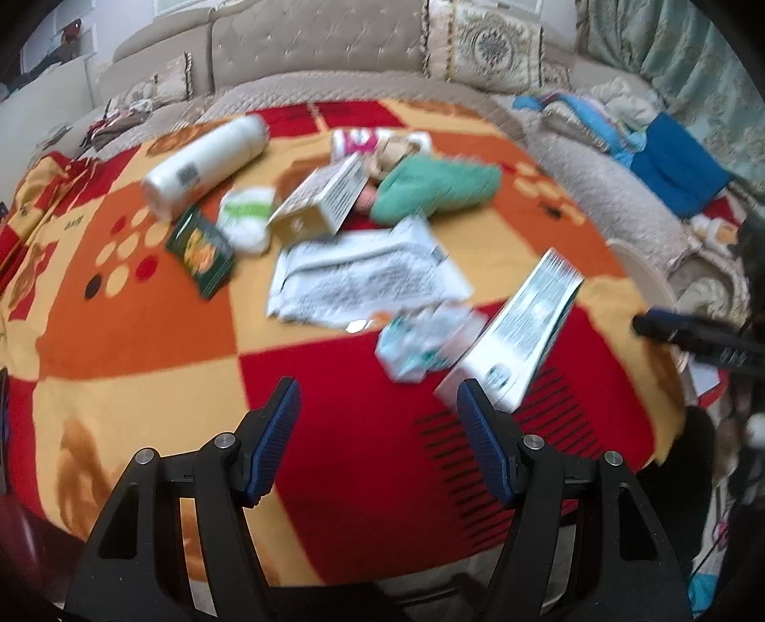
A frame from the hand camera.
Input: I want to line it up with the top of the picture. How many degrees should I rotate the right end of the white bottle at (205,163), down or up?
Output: turn it down by 35 degrees
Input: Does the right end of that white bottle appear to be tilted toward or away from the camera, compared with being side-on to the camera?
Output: away
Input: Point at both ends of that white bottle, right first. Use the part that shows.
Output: (267,125) and (148,209)
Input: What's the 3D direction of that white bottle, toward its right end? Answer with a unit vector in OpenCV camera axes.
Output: x=0.39, y=-0.75, z=0.54
